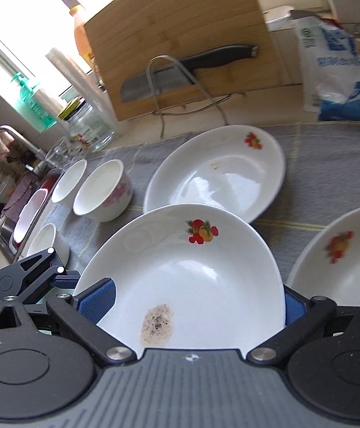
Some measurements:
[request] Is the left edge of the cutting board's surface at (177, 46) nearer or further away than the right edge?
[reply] further away
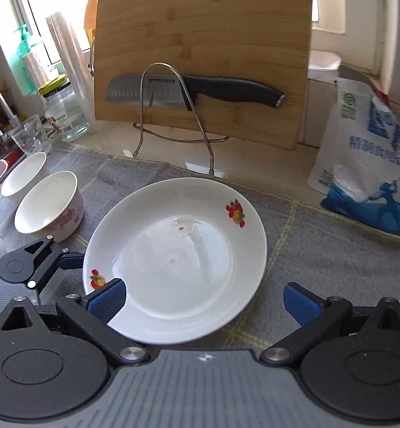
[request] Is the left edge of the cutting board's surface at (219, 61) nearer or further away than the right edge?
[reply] further away
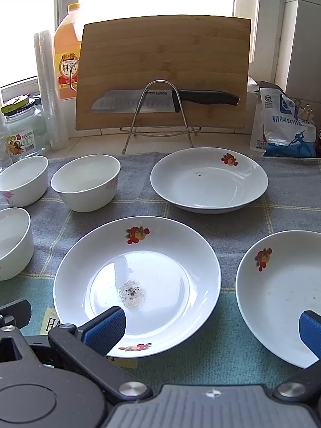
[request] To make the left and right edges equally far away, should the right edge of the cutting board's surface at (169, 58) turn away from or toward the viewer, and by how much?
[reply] turn it away from the viewer by 7 degrees
